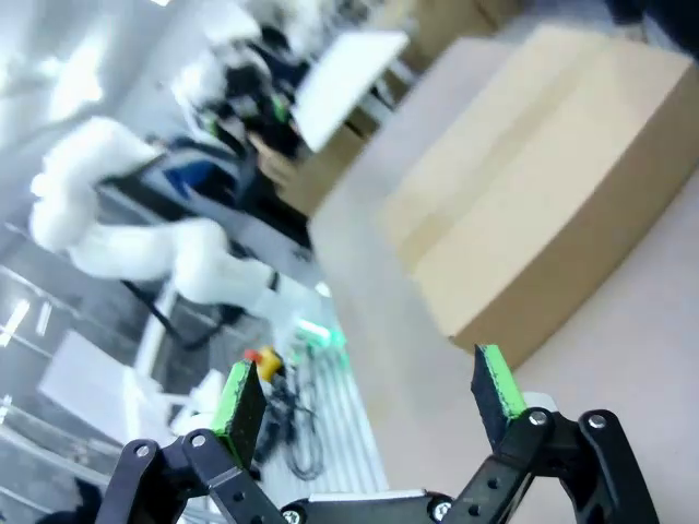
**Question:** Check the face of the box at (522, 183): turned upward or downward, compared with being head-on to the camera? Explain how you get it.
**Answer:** Normal (right, down, forward): x=-0.76, y=-0.46, z=-0.47
Result: up

